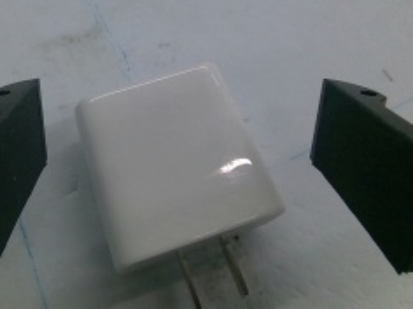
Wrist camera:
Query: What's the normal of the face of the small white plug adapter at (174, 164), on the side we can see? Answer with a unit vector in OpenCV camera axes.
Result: (0.13, -0.33, -0.93)
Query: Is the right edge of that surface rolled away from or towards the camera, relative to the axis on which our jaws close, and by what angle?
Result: Towards by 1°
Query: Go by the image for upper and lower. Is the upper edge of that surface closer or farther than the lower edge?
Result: Farther
